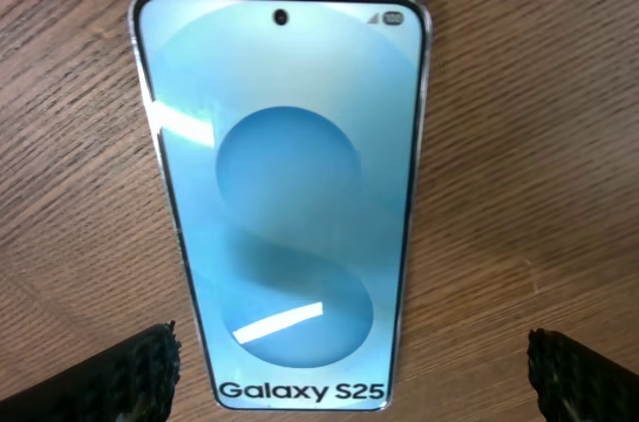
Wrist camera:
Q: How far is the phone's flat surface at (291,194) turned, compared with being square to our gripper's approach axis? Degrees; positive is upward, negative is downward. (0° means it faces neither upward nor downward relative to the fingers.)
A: -1
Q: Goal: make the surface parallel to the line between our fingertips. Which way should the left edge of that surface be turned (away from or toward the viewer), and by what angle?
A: turn it 2° away from the viewer
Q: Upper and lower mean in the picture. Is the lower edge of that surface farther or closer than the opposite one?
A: farther
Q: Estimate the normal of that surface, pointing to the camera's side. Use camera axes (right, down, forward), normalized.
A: (-0.07, 0.45, -0.89)
